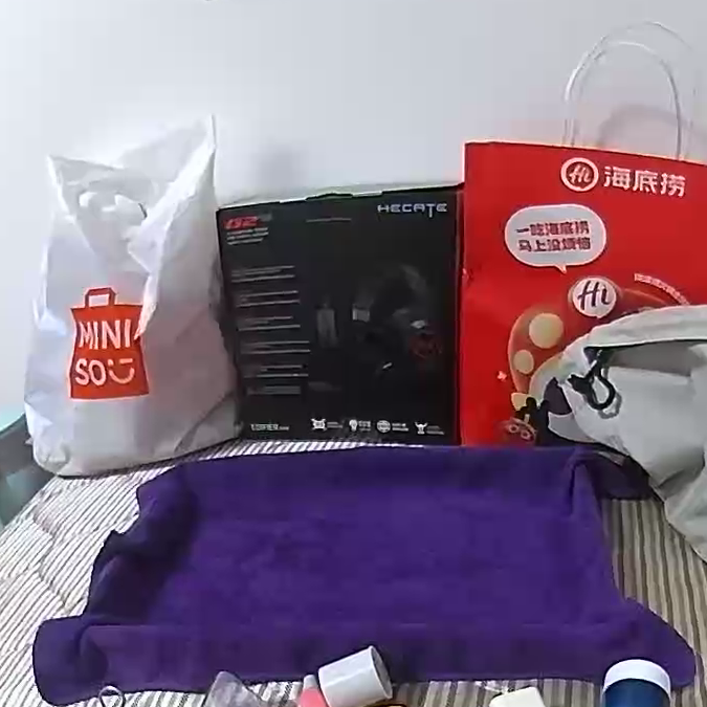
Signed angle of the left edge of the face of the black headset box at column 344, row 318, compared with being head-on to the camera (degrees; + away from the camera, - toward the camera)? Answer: 19
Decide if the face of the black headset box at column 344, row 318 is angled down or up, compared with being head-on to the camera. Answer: down
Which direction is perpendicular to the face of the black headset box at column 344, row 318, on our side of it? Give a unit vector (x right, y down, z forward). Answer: x=-0.30, y=0.32, z=-0.90
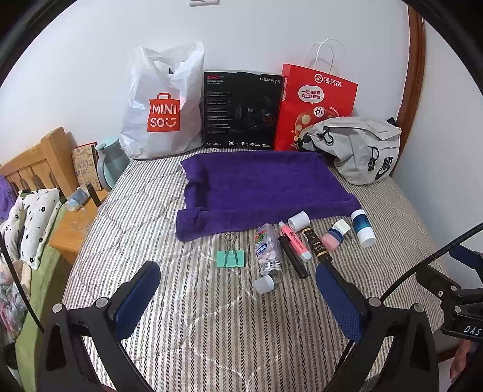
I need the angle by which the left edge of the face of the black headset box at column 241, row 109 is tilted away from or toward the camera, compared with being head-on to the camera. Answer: toward by 2 degrees
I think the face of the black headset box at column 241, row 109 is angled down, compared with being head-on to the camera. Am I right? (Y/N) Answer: Y
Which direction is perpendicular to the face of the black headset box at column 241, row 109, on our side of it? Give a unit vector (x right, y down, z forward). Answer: x=0.03, y=0.65, z=-0.76
